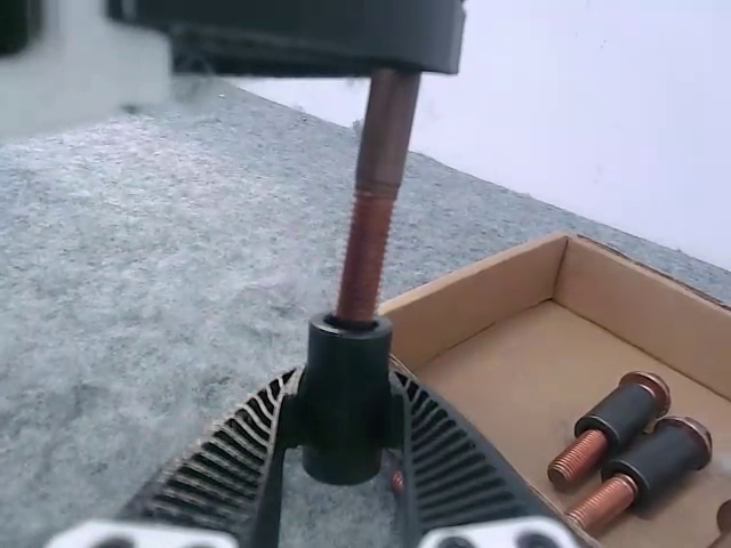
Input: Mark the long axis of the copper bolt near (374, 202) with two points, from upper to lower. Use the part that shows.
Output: (397, 69) and (354, 326)
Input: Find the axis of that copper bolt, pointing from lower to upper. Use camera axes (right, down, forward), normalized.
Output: [0.15, -0.88, -0.46]
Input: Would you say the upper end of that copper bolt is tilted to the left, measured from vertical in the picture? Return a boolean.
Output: false
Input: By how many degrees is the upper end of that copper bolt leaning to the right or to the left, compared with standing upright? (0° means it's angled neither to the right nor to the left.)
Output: left by 1 degree
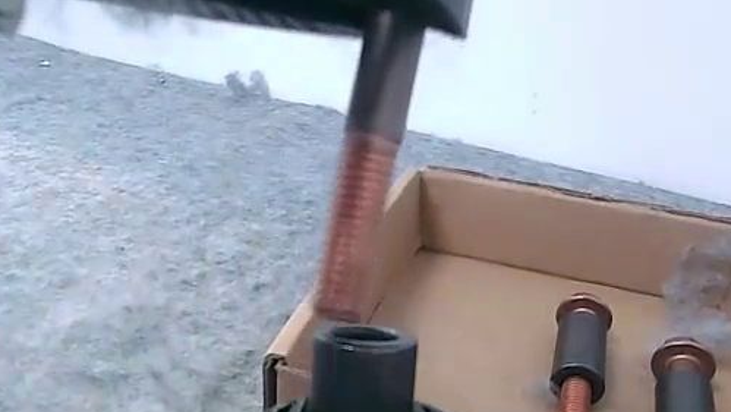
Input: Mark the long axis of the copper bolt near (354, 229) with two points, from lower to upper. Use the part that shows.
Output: (335, 321) and (374, 135)
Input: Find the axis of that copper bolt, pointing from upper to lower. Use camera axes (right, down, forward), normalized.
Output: [-0.21, 0.98, 0.03]
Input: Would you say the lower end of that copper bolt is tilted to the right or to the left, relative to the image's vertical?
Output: left
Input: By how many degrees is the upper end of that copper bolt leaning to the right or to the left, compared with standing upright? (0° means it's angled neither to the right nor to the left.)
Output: right by 10 degrees
